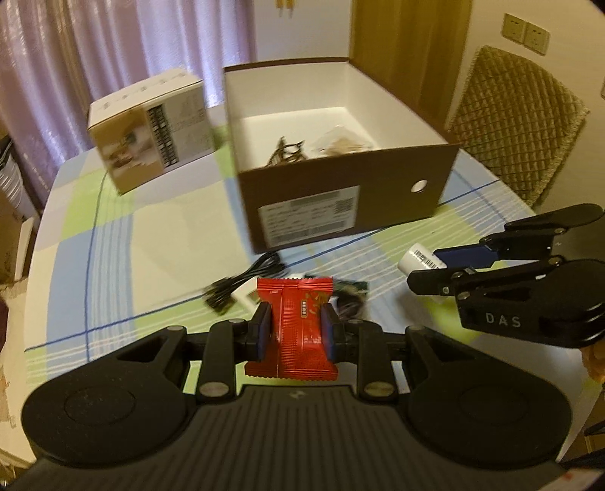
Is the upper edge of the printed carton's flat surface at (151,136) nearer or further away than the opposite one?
nearer
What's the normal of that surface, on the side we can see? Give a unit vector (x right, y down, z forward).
x=0.58, y=0.65, z=-0.49
